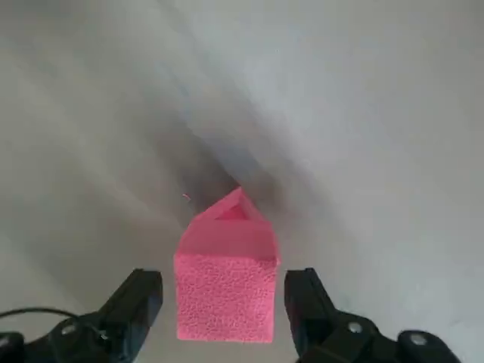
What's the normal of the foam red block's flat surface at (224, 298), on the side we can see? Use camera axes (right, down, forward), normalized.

[-0.05, 0.20, -0.98]

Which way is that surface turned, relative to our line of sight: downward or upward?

down

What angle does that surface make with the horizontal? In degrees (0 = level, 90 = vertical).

1°

